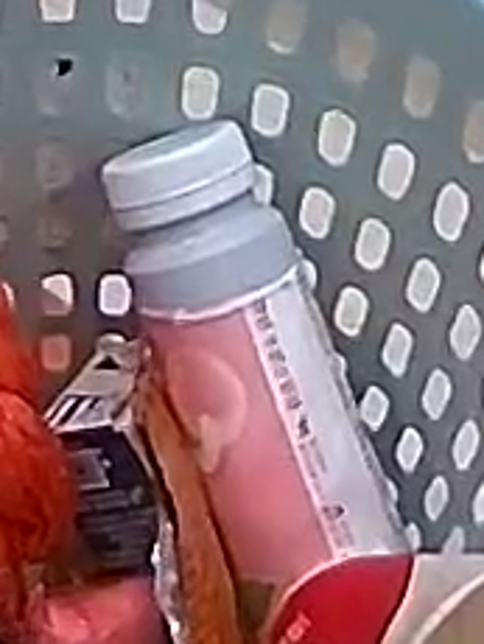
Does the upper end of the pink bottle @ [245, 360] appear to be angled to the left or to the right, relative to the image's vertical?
left
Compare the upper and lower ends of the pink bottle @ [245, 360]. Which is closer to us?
upper
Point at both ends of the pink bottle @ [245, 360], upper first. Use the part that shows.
[163, 139] and [328, 579]
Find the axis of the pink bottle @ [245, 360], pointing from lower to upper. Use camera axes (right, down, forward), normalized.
[-0.34, -0.93, -0.13]
